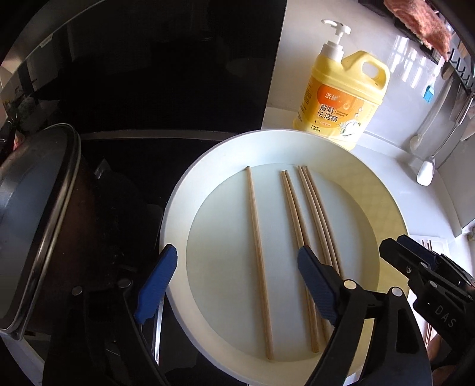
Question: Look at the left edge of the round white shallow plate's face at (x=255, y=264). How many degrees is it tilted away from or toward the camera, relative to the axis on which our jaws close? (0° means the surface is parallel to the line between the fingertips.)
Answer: toward the camera by 5°

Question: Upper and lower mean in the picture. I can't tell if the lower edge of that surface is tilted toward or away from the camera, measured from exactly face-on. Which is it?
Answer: toward the camera

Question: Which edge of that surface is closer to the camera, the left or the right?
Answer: the left edge

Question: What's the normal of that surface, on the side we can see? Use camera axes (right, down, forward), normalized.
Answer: x=0.10, y=-0.55, z=-0.83

